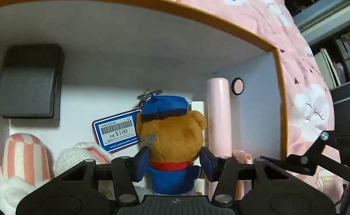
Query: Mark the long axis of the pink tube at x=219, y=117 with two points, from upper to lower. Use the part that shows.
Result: x=217, y=77 and x=220, y=156
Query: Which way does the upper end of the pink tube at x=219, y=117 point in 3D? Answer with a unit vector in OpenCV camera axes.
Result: [-0.01, -0.99, 0.16]
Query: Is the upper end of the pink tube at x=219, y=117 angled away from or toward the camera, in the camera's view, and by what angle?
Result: Away from the camera by 6°
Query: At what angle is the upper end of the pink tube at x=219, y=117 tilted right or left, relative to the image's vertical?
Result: Left by 2°
